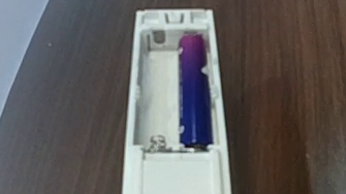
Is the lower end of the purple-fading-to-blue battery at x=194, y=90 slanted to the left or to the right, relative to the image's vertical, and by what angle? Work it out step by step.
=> Ends: lower x=195, y=146; upper x=193, y=34
Result: 1 degree right.
